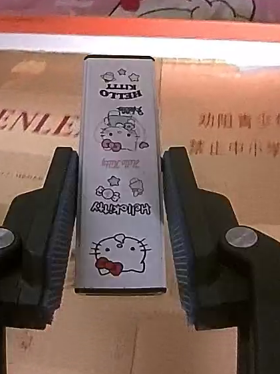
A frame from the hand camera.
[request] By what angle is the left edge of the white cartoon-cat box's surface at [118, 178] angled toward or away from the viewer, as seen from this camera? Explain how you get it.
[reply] Normal (right, down, forward): (0.07, -0.32, -0.94)
Result: 1° toward the viewer
